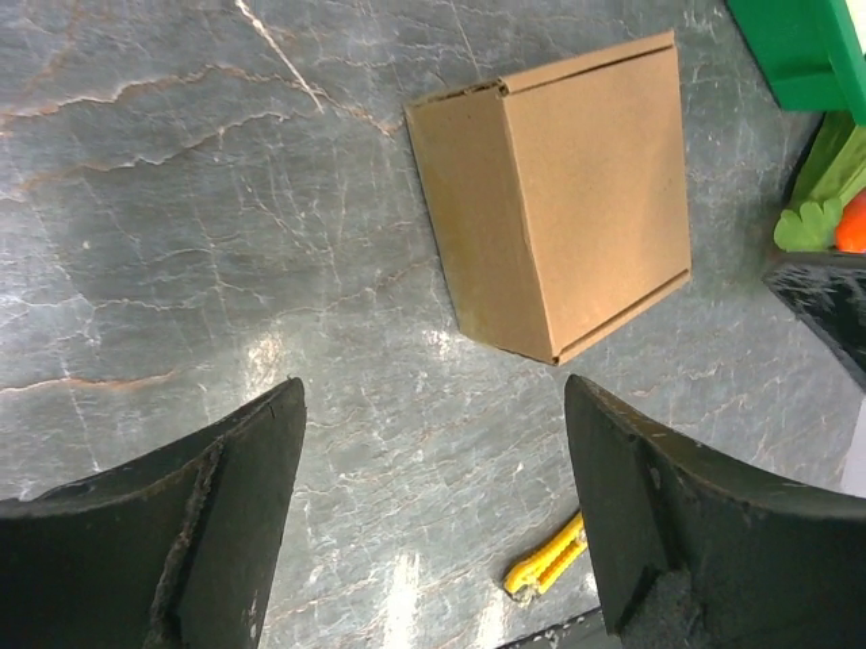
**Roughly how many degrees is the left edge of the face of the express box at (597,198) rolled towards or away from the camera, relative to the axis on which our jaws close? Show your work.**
Normal (right, down, forward): (0.55, 0.20, -0.81)
Line between the fingertips: (1.00, -0.01, -0.01)
Result: towards the camera by 34°

